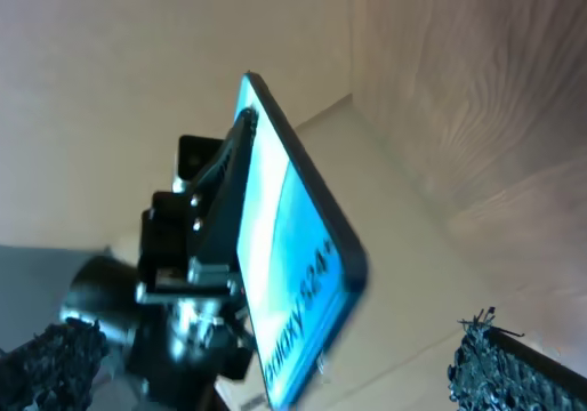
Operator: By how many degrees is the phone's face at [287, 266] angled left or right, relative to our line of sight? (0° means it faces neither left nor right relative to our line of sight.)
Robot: 68 degrees left
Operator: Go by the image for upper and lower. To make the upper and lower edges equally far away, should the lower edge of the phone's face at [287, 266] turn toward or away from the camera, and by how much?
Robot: 0 degrees
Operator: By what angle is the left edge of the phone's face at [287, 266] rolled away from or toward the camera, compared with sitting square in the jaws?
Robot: 69 degrees away from the camera
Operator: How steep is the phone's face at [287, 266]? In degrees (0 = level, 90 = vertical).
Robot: 42 degrees
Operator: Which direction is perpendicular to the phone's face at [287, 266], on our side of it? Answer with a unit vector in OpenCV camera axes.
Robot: [-0.92, -0.06, -0.38]
